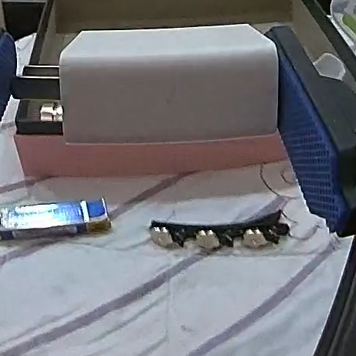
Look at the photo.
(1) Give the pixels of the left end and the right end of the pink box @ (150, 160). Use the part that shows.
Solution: (14, 157) and (285, 149)
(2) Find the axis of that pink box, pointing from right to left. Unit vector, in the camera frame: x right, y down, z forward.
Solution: [-0.99, 0.04, -0.11]
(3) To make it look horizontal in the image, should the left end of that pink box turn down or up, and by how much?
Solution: Turn it up by 2°.
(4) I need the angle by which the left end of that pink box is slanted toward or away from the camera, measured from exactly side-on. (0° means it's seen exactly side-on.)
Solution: Toward the camera by 3°.
